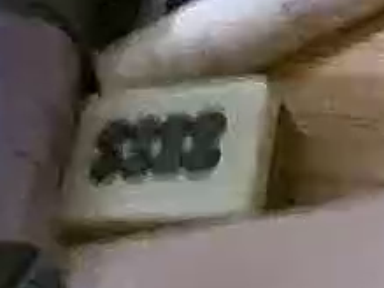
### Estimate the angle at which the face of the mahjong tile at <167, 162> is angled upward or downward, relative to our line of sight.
37° upward.

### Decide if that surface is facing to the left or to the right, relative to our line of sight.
To the left.

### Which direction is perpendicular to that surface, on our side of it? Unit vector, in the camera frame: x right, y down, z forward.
[-0.36, -0.57, -0.74]

